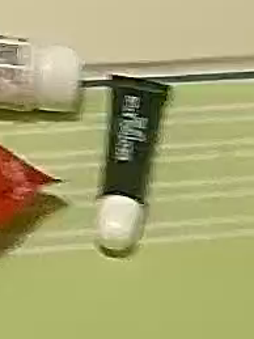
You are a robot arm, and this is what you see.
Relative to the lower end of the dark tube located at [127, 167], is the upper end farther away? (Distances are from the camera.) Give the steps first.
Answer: Ends: upper [140, 77]; lower [114, 256]
Axis, lower to upper (right, down, forward): [0.11, -0.73, 0.67]
Result: yes
